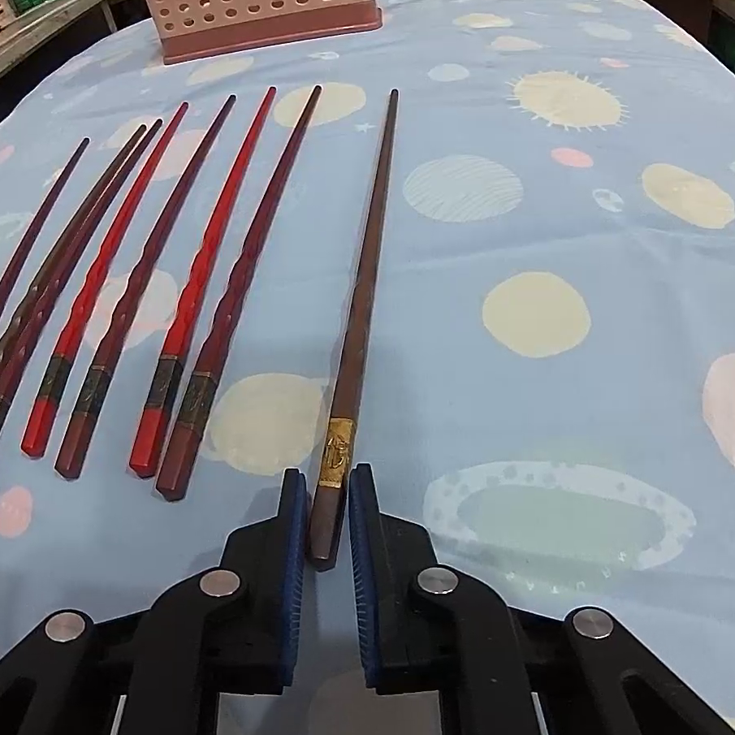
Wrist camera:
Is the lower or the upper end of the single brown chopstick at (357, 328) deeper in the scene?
The upper end
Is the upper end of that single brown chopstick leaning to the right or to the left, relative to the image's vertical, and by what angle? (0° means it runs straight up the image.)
9 deg to the right
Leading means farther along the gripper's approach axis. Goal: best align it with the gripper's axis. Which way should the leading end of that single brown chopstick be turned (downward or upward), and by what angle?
Turn it 41 deg downward
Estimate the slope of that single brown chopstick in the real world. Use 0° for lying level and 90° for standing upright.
1 deg
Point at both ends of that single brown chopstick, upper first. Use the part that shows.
(393, 89) and (318, 568)
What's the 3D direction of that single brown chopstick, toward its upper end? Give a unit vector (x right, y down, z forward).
x=0.11, y=-0.83, z=0.55
